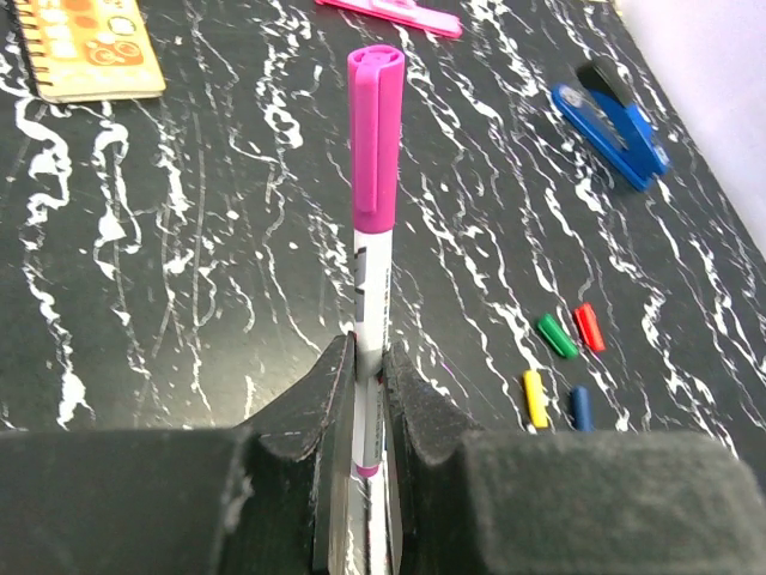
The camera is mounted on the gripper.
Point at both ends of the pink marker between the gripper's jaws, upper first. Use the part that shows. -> (x=379, y=45) and (x=366, y=476)
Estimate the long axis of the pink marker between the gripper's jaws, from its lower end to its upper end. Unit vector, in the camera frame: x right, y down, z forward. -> (0.04, -0.83, -0.56)
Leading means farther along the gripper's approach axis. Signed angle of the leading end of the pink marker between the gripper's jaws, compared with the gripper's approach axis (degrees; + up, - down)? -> 74
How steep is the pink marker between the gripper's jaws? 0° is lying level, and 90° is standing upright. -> 53°
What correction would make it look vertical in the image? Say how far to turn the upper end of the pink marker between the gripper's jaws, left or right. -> turn it 2° left
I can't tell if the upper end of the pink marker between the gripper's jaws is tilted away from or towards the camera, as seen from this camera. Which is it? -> towards the camera
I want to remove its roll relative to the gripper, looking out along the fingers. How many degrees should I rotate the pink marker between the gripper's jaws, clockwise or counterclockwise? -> turn it 2° counterclockwise
